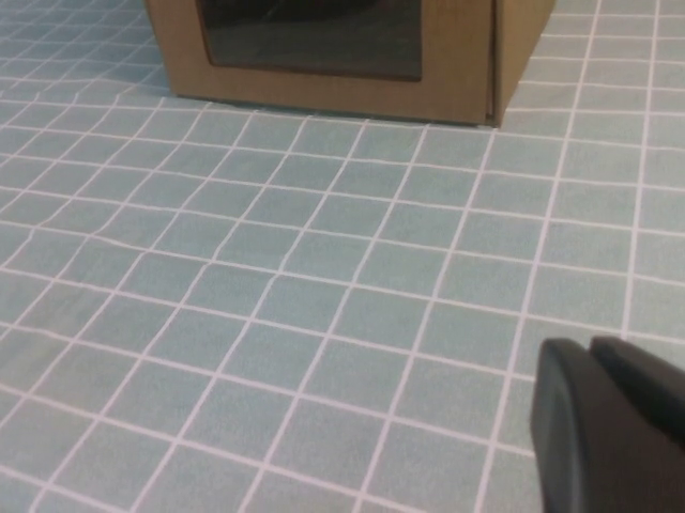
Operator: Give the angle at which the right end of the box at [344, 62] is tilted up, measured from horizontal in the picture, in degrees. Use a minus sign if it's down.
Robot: -4
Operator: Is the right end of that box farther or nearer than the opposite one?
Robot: nearer
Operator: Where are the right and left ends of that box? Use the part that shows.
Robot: [542, 73] and [147, 48]
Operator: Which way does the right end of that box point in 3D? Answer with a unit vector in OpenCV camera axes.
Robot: x=0.90, y=0.18, z=-0.40
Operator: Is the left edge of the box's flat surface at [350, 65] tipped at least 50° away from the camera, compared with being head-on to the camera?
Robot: nope
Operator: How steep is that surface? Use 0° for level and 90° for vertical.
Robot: 87°
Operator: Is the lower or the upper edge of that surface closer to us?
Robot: upper
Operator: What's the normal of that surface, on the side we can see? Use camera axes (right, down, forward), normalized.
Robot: x=-0.42, y=0.63, z=-0.66
